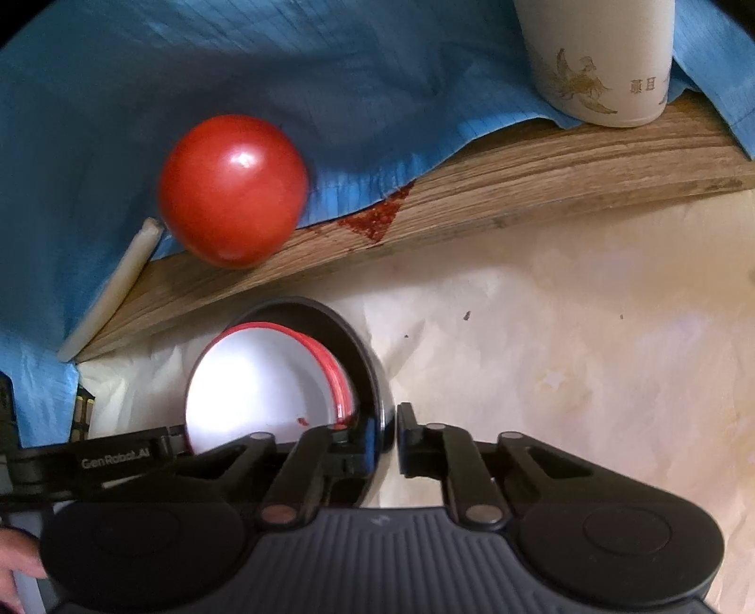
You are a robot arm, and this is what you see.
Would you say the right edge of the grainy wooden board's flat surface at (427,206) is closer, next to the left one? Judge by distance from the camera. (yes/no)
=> Yes
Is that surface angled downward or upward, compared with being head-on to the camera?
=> Up
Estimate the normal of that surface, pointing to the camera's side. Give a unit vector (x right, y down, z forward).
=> (-0.43, -0.21, -0.88)
